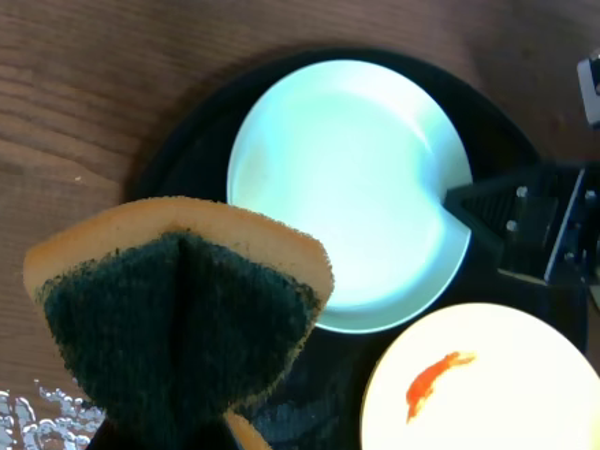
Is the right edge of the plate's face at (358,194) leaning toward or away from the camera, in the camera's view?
away
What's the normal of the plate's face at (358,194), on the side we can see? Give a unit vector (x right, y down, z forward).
[0.44, -0.06, -0.90]
